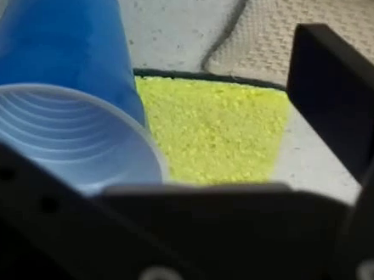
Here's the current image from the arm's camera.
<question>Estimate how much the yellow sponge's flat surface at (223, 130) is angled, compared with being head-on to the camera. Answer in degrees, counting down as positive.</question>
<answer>42</answer>
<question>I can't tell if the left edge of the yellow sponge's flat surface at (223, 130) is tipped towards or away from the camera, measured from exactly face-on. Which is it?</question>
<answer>Towards.</answer>
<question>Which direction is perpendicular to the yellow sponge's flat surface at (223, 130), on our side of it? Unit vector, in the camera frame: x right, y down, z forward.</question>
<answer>[0.12, 0.68, -0.72]</answer>
